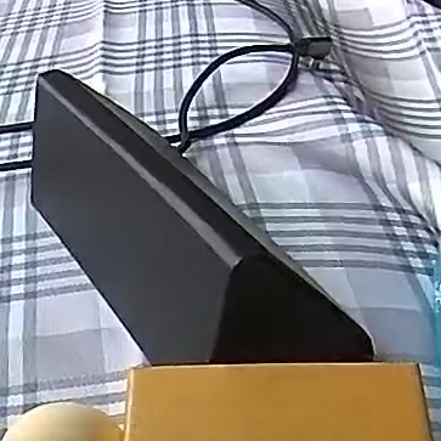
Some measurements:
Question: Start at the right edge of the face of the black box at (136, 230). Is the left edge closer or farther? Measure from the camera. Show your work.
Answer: Normal (right, down, forward): [-0.87, 0.09, -0.49]
Result: farther

